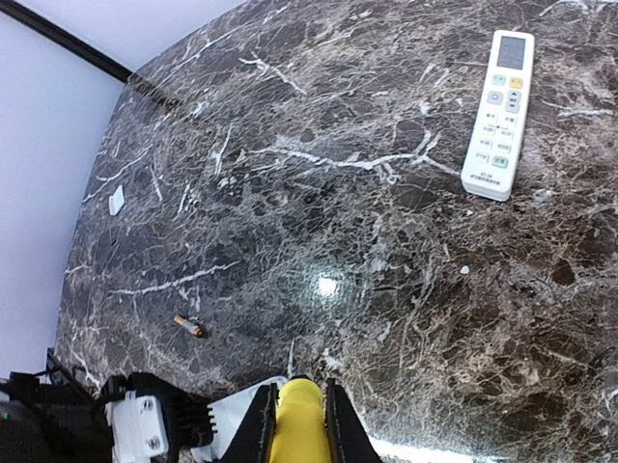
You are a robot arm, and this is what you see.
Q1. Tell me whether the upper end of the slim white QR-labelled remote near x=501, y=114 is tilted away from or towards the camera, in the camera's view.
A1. away from the camera

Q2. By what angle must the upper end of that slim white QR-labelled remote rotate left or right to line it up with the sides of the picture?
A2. turn it left by 10°

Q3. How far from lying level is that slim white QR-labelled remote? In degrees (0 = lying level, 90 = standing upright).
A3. 1°

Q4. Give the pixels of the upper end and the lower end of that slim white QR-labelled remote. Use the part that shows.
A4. x=512, y=30 and x=483, y=197

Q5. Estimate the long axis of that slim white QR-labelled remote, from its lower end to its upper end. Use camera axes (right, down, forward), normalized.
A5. (0.38, -0.92, 0.09)

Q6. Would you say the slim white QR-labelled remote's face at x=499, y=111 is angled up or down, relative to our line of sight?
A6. up

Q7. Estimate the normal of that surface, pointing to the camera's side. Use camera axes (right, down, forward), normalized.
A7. (-0.52, -0.28, -0.81)

